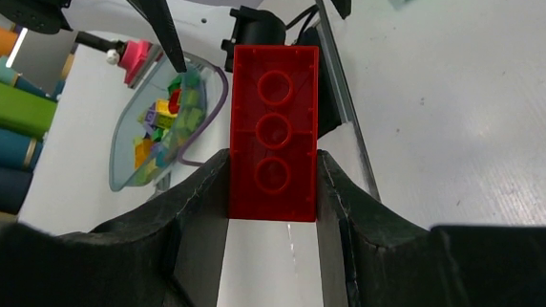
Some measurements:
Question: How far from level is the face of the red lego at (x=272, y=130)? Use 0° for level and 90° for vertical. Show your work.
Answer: Normal (right, down, forward): [-0.06, -0.04, -1.00]
Up: [-0.76, -0.27, -0.59]
Result: 50 degrees.

